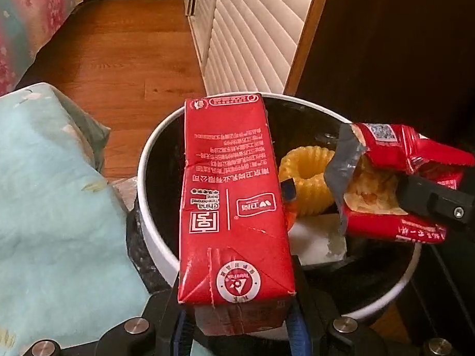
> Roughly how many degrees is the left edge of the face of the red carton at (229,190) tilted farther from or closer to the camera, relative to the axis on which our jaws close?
Farther from the camera by 1 degree.
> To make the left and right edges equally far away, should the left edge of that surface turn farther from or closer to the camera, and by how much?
Turn it closer to the camera by 3 degrees.
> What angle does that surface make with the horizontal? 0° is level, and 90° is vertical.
13 degrees.
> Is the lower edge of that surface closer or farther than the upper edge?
Closer.
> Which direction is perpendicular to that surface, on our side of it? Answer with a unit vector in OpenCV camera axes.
[-0.02, -0.55, -0.84]
